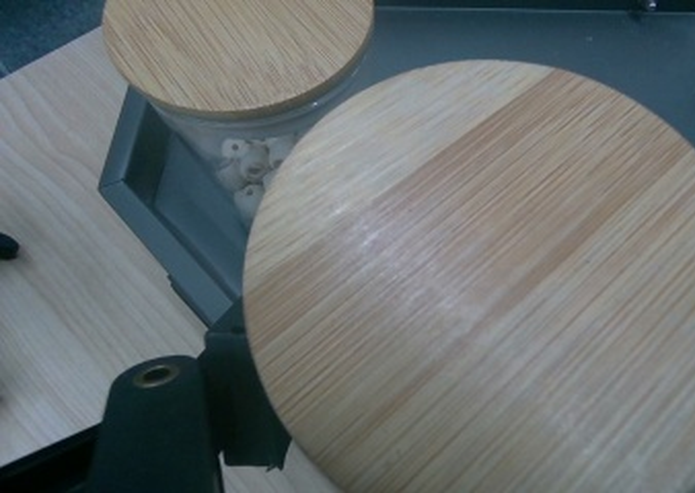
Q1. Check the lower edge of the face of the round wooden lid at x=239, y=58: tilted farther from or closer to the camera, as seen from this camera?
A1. Closer to the camera.

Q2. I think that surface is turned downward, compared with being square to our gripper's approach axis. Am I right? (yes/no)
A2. No.

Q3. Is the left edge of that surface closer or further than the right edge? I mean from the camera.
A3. Further.

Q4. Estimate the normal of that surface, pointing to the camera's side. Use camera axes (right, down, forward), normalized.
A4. (-0.14, -0.33, -0.93)

